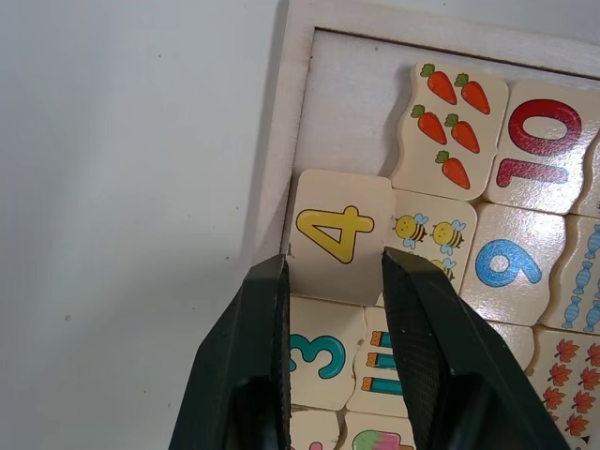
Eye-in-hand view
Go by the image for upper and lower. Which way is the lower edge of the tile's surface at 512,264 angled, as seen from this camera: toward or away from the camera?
away from the camera
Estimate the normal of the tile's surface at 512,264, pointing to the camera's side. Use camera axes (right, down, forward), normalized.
(0.01, 0.18, -0.98)
